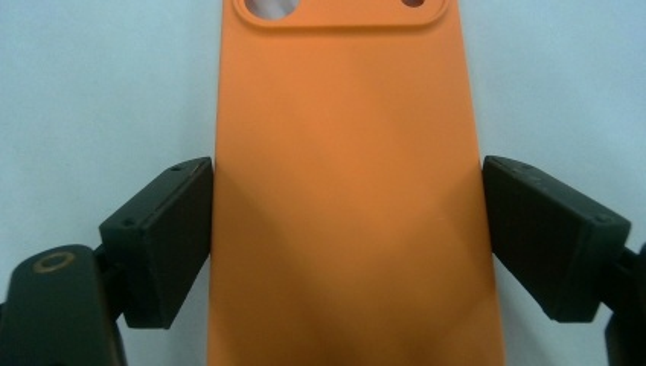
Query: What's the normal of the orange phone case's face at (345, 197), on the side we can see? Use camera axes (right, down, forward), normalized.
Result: x=-0.02, y=-0.21, z=-0.98
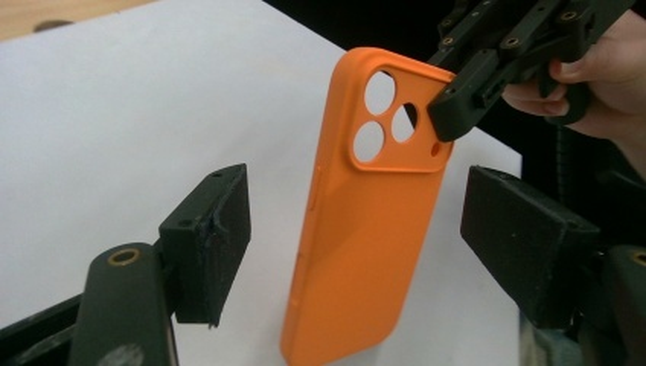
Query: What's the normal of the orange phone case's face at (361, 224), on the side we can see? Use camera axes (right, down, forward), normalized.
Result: x=0.53, y=0.34, z=-0.78
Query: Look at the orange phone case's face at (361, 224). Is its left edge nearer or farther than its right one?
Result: nearer
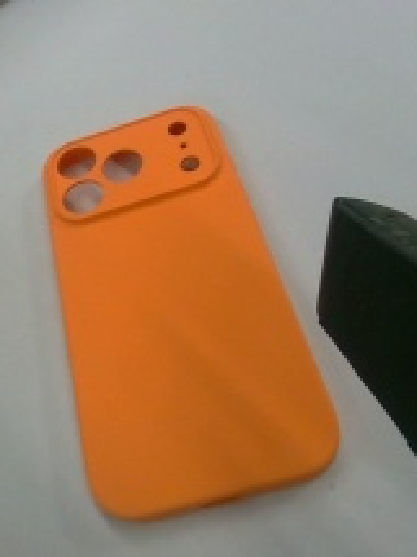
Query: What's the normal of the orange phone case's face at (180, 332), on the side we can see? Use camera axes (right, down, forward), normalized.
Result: x=-0.11, y=-0.49, z=-0.87
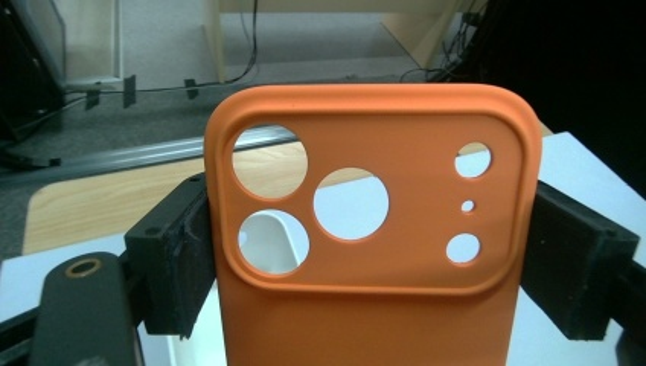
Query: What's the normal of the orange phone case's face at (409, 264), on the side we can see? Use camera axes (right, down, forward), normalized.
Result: x=-0.04, y=0.22, z=-0.97
